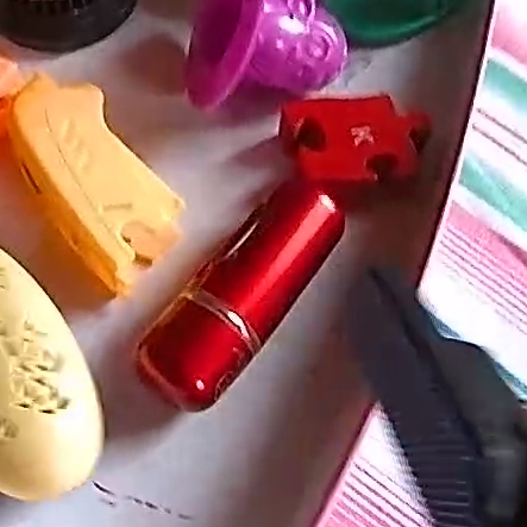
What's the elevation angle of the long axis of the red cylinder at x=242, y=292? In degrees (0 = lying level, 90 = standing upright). 5 degrees
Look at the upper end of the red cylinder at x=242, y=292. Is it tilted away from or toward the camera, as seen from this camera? away
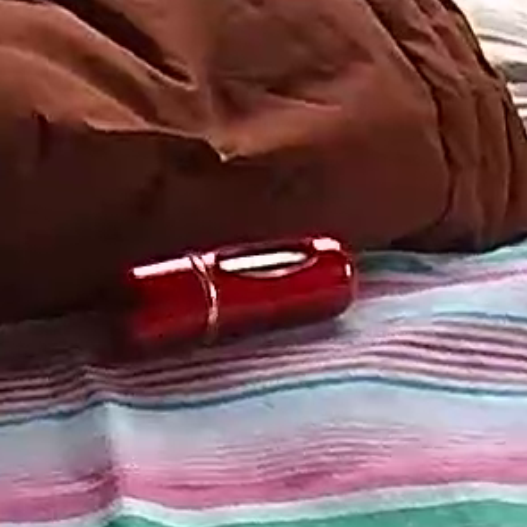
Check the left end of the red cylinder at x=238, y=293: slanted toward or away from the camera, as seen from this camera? toward
